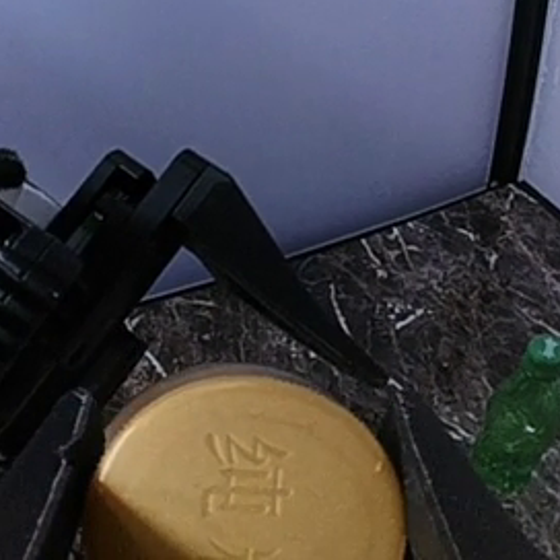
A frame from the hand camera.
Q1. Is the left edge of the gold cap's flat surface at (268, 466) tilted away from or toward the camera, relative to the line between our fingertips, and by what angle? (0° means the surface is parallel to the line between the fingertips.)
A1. 9° toward

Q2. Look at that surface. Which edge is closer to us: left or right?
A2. Left

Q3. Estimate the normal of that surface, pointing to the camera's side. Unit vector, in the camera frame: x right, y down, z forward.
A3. [0.20, -0.35, -0.92]

